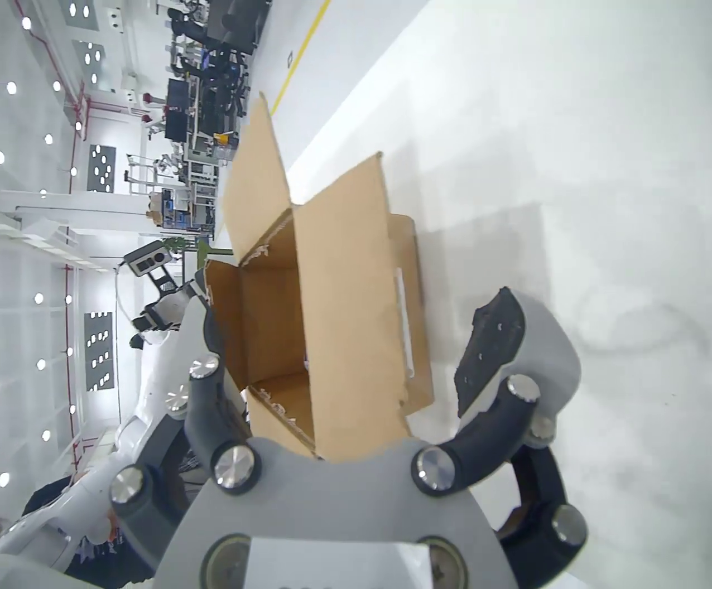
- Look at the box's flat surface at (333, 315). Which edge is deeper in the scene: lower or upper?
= Lower.
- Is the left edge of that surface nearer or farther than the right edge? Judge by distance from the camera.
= Farther.
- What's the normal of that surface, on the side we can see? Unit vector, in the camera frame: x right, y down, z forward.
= x=-0.80, y=0.12, z=-0.59
